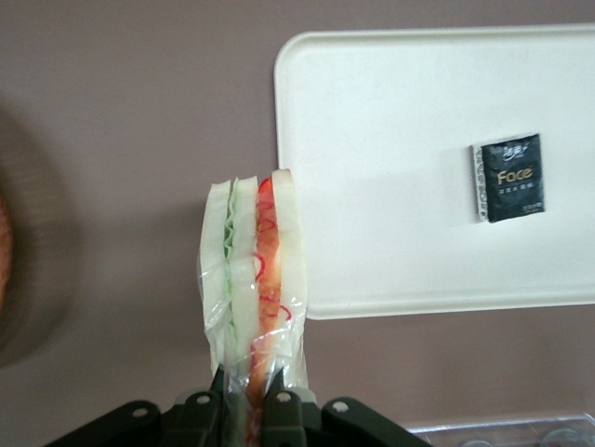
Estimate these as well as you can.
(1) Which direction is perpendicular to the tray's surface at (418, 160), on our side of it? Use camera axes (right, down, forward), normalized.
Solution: x=0.03, y=0.19, z=-0.98
